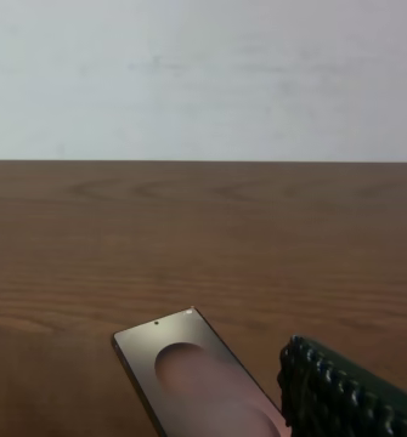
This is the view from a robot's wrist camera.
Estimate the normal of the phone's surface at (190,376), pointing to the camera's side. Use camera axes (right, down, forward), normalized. x=0.12, y=-0.84, z=-0.53
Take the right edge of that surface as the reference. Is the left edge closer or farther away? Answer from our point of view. closer
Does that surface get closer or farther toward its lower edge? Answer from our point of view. closer
